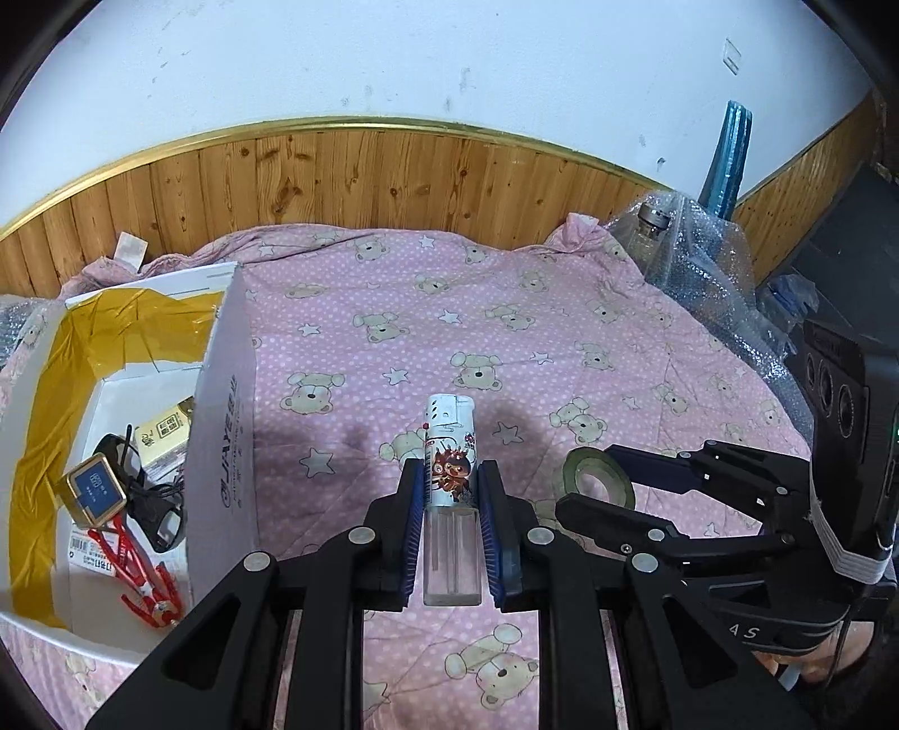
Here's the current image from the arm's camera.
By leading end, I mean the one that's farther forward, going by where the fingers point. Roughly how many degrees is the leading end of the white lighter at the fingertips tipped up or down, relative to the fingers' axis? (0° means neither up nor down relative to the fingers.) up by 50°
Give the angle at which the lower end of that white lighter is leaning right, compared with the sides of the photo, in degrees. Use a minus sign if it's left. 2
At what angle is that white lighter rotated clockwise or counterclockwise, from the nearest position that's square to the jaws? counterclockwise by 2°
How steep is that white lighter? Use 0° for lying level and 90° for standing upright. 20°
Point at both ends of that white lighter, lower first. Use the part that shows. (455, 605) and (449, 393)
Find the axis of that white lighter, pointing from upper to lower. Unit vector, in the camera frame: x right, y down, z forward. (0.03, 0.89, -0.45)
